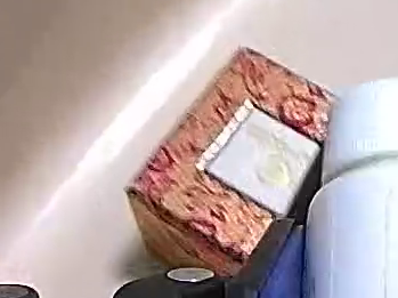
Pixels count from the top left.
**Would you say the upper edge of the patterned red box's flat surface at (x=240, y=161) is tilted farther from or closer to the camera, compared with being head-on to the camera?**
Farther.

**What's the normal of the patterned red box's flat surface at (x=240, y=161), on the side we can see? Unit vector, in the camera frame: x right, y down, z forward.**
[-0.14, -0.48, -0.86]

